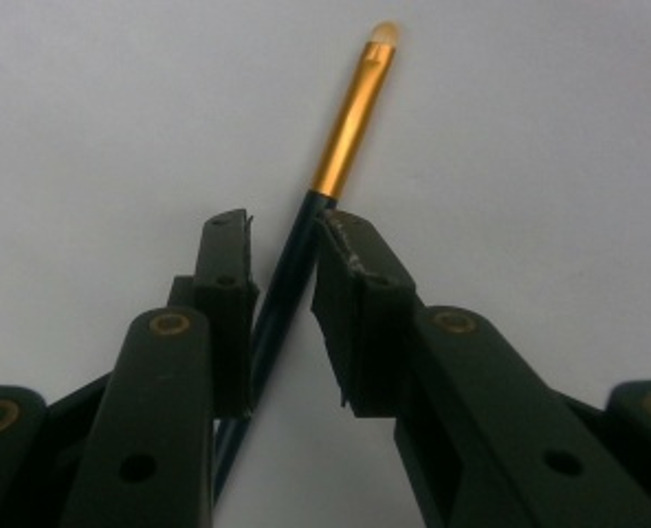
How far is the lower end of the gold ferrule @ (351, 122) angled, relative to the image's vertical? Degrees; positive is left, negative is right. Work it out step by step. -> Ends: lower (322, 194); upper (382, 42)
Result: 21
